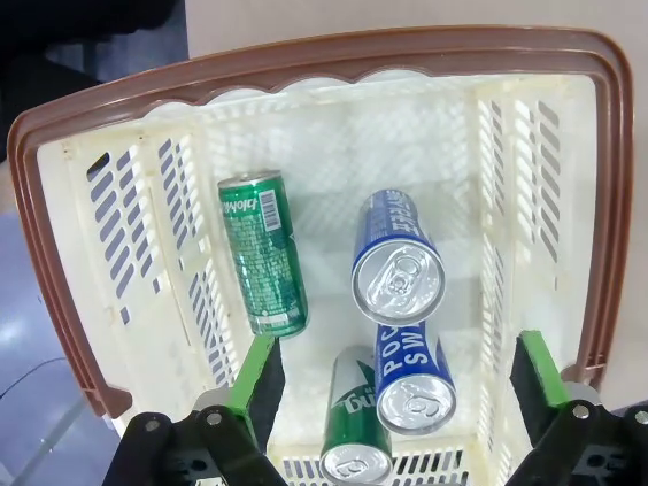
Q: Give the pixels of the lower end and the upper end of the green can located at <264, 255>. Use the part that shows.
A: <282, 336> and <248, 173>
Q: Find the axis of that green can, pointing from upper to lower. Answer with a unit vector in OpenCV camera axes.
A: x=0.15, y=0.95, z=0.28
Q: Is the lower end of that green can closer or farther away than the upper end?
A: Farther away.
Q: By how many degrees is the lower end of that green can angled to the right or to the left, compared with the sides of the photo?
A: To the right by 12°.
